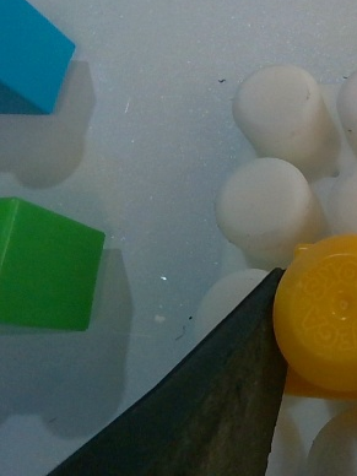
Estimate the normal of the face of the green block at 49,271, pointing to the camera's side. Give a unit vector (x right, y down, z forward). (0.92, -0.01, -0.39)
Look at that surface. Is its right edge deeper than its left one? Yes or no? yes
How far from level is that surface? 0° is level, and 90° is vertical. 86 degrees
